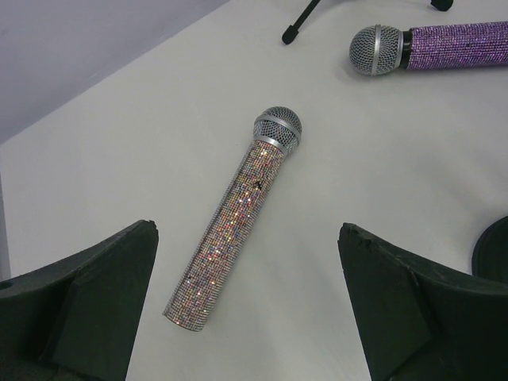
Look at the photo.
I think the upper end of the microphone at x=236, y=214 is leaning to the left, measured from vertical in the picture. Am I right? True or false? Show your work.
Ends: upper x=288, y=109; lower x=179, y=325
Result: False.

